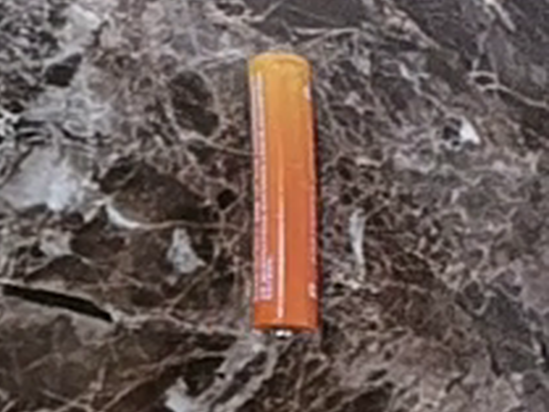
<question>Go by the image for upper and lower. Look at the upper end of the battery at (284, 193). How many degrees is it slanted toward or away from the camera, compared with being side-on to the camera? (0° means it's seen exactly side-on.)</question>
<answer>16° away from the camera</answer>
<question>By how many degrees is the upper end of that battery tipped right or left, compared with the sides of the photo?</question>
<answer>1° left</answer>
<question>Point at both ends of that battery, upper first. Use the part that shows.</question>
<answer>(277, 53) and (282, 332)</answer>
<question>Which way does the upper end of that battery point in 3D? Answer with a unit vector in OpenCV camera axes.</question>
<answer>(0.01, -0.96, 0.26)</answer>
